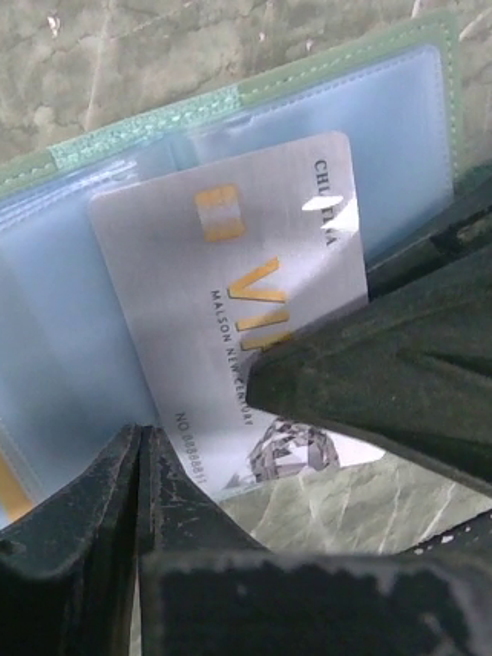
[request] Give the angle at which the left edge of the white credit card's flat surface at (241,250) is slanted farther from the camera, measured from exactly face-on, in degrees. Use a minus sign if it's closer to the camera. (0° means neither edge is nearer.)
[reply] -19
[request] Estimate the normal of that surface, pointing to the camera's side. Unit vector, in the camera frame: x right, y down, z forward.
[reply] [0.33, 0.18, -0.93]
